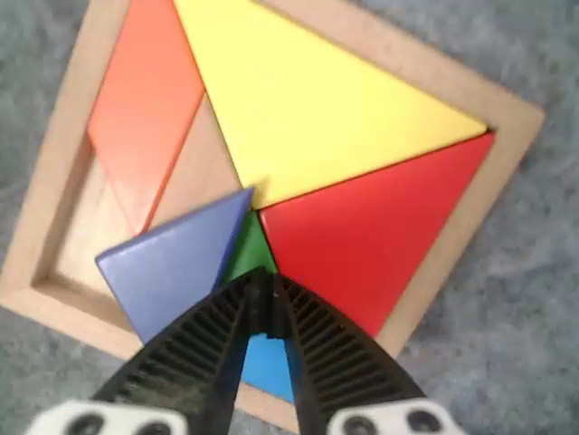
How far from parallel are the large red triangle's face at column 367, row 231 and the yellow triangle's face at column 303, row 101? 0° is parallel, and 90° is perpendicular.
1 degree
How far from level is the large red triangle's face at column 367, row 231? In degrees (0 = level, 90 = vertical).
4 degrees
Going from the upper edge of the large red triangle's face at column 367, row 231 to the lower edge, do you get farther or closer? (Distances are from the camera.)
Farther
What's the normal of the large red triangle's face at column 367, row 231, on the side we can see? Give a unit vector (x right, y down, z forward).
(-0.05, 0.25, -0.97)
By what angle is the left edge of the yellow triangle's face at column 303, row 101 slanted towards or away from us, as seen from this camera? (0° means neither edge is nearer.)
1 degree away
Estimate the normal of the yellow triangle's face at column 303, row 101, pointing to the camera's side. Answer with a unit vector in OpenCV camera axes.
(-0.05, 0.24, -0.97)
